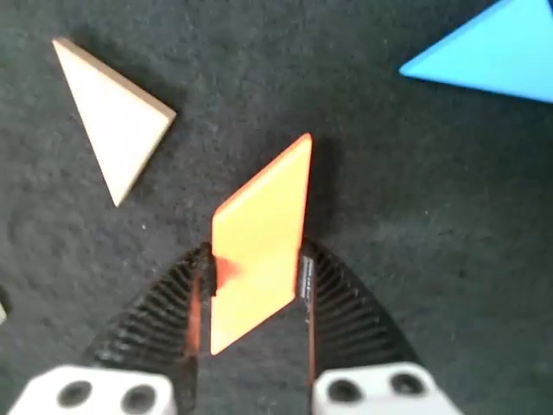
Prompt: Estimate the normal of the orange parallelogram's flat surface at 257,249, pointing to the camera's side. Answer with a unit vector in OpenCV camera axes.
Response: (-0.03, 0.49, -0.87)

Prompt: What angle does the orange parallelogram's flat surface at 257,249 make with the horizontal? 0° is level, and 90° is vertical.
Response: 2 deg

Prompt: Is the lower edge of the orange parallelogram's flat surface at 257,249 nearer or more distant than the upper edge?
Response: More distant

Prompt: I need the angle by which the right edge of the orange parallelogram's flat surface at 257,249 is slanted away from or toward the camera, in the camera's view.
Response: Toward by 5 deg

